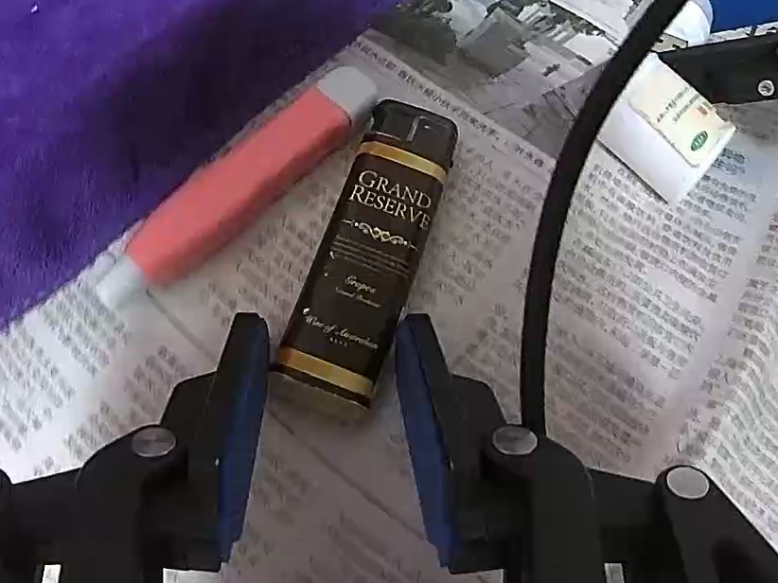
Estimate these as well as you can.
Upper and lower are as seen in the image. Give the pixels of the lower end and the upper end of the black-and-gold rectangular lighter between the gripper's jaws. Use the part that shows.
<315, 393> and <423, 108>

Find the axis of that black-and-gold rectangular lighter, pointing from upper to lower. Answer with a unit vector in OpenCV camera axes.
[-0.32, 0.89, -0.31]

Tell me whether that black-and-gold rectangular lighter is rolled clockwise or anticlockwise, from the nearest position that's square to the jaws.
clockwise

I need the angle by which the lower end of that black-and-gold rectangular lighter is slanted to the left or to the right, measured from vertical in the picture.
21° left

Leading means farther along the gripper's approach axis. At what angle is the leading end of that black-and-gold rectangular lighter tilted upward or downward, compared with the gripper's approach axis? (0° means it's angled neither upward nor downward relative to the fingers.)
47° up

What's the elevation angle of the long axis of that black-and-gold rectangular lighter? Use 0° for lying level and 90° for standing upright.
2°

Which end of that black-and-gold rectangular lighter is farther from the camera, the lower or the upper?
upper

